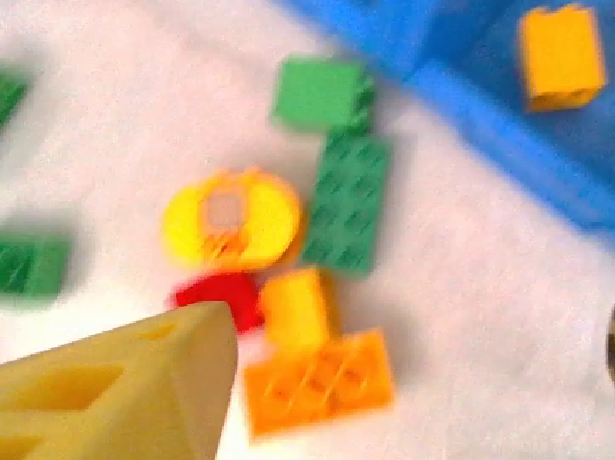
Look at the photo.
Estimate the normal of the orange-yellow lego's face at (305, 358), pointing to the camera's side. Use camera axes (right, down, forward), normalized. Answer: [-0.23, -0.05, -0.97]
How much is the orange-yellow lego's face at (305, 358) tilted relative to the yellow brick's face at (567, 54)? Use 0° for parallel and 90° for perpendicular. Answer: 2 deg
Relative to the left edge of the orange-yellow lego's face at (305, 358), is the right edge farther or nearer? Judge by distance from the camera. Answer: Nearer
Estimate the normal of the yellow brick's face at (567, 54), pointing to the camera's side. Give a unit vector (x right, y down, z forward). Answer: [-0.23, -0.09, -0.97]
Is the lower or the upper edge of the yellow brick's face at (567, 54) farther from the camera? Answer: Upper
